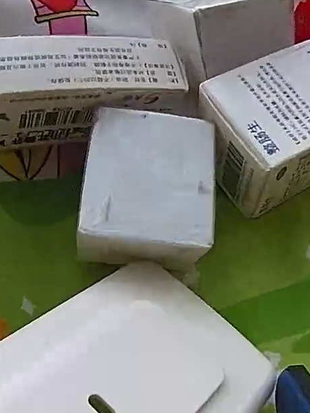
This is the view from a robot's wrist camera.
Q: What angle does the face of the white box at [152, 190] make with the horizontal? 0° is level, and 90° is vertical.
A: 11 degrees
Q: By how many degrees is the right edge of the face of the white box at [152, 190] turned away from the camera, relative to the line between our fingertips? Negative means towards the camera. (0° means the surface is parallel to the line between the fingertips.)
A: 1
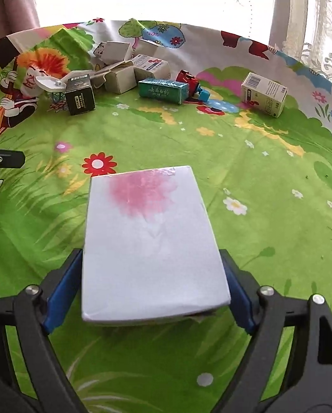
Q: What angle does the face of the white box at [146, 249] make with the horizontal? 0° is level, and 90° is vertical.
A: 1 degree
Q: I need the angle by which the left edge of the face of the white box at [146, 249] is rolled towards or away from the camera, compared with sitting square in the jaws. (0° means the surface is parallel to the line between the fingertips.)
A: away by 2 degrees
